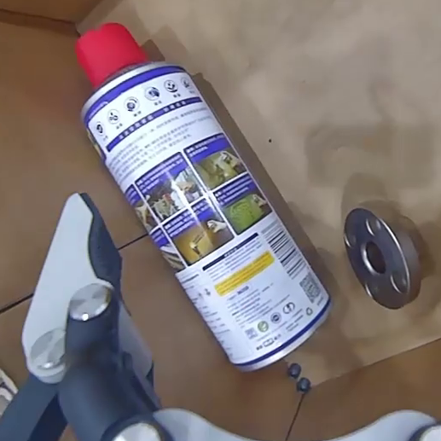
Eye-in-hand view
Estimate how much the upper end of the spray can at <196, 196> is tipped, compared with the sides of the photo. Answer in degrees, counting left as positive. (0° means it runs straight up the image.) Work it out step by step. Ends: upper <101, 26>; lower <287, 354>
Result: 29
